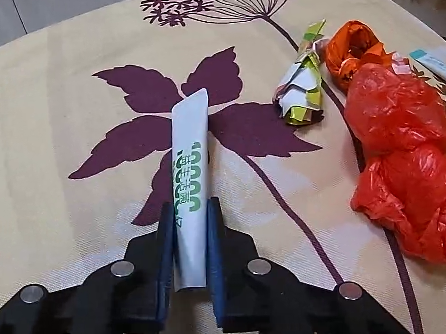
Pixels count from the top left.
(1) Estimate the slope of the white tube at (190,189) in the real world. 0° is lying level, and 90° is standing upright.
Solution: 1 deg
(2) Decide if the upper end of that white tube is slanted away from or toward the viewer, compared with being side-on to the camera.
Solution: Away
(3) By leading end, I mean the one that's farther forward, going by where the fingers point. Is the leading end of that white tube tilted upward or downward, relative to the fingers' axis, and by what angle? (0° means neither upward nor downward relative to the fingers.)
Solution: Up by 38 deg
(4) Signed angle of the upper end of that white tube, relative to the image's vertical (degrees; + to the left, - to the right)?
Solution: 0
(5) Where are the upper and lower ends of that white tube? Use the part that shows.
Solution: (190,88) and (190,289)
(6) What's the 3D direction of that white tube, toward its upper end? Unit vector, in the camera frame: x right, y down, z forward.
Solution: [-0.06, -0.85, 0.52]
